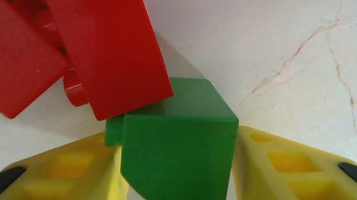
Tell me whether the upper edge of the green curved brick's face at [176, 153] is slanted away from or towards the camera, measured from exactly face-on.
Towards
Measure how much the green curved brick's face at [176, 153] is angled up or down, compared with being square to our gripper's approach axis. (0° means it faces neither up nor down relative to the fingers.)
13 deg up
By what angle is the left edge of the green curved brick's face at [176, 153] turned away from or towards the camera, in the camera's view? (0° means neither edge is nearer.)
6 deg towards
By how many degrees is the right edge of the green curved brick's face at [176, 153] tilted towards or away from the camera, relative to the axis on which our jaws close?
6 deg away
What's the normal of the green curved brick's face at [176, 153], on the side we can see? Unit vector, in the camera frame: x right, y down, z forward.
x=0.09, y=0.42, z=-0.90
